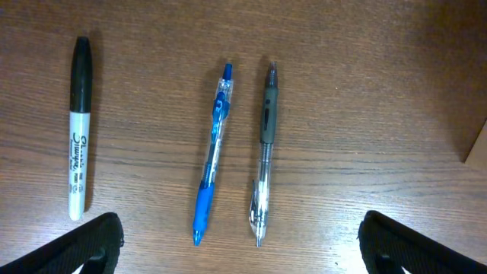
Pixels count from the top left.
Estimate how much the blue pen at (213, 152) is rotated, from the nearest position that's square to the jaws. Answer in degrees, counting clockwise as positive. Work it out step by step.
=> Ends: upper (229, 63); lower (196, 245)
Axis, lower to upper (right, down, forward): (0.20, -0.95, -0.22)
Fingers: (0.01, -0.44, 0.90)
Result: 11
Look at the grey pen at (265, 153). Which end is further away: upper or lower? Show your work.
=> Ends: upper (275, 62); lower (255, 246)
Axis, lower to upper (right, down, forward): (0.08, -0.97, -0.24)
Result: lower
